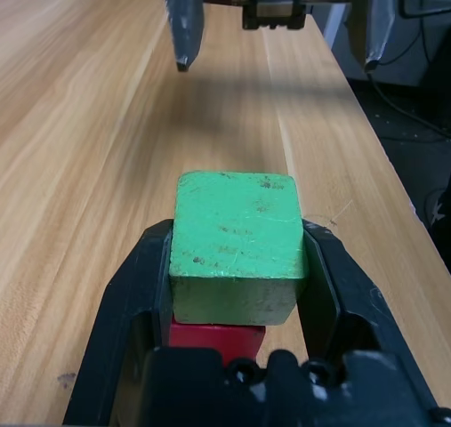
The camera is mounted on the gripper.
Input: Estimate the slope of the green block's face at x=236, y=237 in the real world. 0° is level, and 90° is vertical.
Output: 8 deg.
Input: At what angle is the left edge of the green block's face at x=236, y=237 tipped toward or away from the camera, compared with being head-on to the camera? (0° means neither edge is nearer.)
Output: Toward the camera by 7 deg.
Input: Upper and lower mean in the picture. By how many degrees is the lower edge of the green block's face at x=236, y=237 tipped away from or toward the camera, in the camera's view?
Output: Toward the camera by 35 deg.
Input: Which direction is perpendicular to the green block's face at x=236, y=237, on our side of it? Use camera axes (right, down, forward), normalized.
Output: [0.08, -0.62, -0.78]
